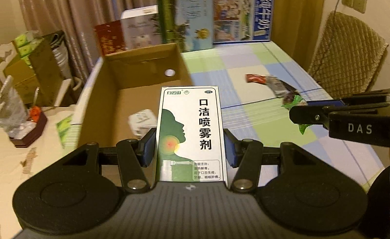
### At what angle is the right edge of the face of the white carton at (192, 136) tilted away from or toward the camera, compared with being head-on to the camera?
toward by 2°

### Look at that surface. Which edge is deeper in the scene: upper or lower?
upper

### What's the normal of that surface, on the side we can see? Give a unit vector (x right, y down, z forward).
(-0.02, -0.51, -0.86)

